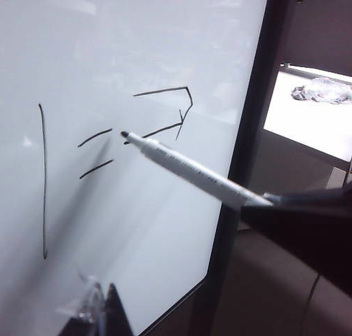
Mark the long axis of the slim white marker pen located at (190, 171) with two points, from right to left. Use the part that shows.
(266, 213) and (121, 132)
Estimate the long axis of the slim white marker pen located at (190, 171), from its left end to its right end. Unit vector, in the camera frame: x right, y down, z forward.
[0.85, 0.49, -0.20]
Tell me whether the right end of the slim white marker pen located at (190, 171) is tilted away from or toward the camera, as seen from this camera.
toward the camera
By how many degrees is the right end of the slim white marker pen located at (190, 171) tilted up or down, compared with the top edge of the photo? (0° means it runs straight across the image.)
down by 29°
